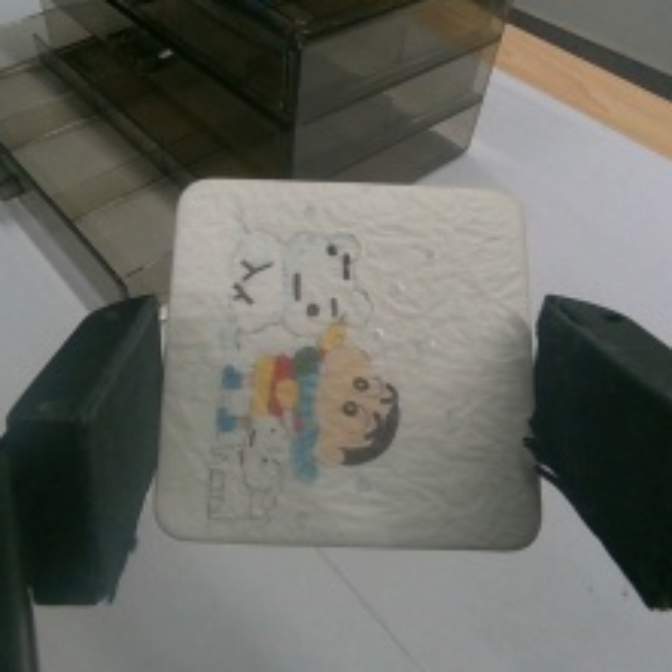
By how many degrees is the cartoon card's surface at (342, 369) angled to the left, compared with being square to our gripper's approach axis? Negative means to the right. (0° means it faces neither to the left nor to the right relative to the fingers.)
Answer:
0
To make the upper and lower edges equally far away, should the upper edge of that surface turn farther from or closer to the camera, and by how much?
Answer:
Turn it 7 degrees closer to the camera
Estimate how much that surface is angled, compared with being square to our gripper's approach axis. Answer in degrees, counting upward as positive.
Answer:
31
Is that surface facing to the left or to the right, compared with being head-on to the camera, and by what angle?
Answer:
5 degrees right
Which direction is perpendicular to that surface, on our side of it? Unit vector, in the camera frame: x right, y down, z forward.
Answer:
[0.08, -0.18, -0.98]
